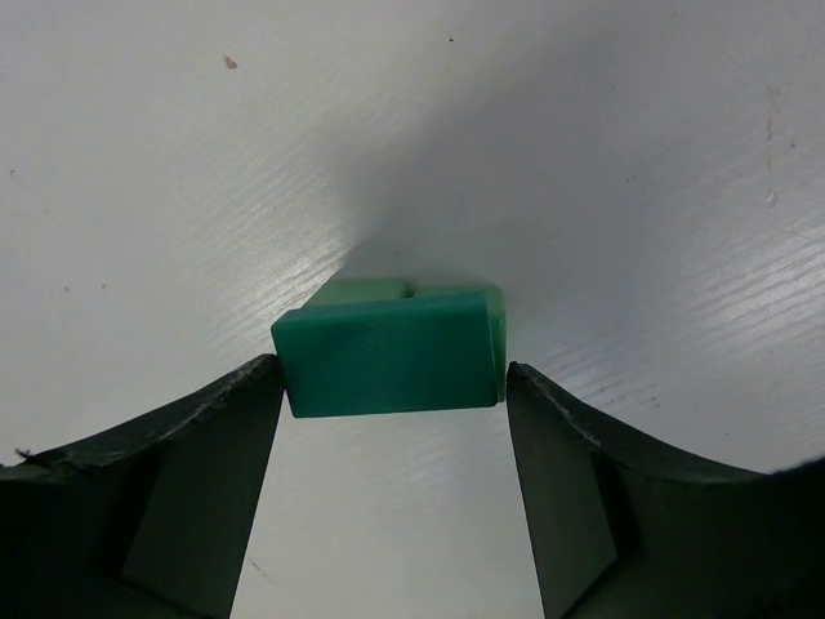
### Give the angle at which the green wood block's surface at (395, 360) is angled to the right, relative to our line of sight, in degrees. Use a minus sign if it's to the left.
-8

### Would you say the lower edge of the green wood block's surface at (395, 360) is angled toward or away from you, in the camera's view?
Away.

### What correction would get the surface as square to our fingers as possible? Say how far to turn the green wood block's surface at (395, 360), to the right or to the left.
Turn it right by 6 degrees.

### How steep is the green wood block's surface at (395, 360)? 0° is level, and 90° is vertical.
1 degree.

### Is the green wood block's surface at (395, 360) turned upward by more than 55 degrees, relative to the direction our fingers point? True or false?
False.

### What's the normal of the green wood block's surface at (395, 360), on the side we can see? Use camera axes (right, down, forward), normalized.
x=-0.10, y=0.33, z=-0.94

